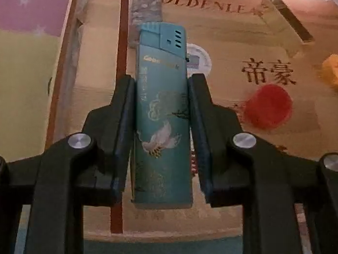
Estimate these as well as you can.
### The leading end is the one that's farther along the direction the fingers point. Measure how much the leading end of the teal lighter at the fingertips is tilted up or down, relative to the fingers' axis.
37° up

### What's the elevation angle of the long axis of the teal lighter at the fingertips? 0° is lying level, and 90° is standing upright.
8°

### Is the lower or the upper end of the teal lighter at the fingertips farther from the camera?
upper

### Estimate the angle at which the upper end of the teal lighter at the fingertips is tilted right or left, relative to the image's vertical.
1° right

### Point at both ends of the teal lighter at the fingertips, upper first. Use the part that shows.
(163,21) and (160,209)

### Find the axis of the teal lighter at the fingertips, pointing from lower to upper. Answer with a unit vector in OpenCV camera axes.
[0.00, -0.97, 0.24]

